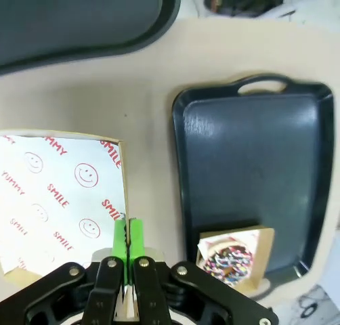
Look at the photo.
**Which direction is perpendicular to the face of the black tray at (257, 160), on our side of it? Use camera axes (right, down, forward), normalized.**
x=0.16, y=0.27, z=-0.95

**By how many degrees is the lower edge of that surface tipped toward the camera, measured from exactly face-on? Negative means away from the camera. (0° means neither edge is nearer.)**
-17

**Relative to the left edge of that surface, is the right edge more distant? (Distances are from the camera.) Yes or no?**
yes

